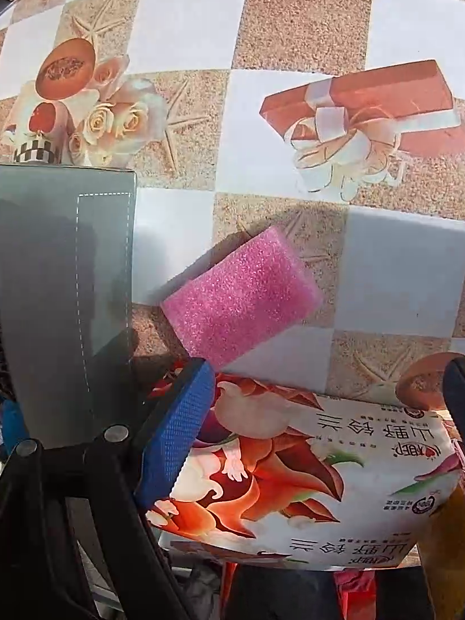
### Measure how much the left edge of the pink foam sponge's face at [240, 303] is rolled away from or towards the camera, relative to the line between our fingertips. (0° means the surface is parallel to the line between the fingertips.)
0 deg

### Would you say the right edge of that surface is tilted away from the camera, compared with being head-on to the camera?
no

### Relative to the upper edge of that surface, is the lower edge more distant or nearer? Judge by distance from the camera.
more distant

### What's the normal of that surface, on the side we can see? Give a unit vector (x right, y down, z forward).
(-0.25, 0.31, -0.92)

